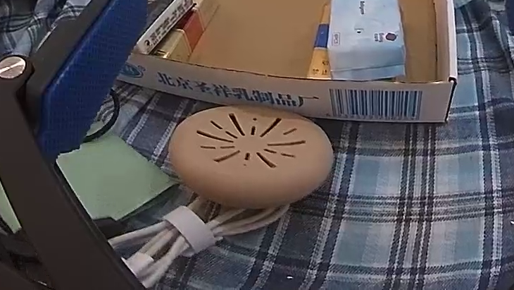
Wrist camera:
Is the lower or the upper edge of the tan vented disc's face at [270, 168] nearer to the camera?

the lower edge

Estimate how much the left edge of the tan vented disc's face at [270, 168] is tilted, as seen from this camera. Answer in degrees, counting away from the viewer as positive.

-5

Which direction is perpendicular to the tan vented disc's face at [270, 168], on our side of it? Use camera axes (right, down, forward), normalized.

x=0.05, y=-0.76, z=-0.65

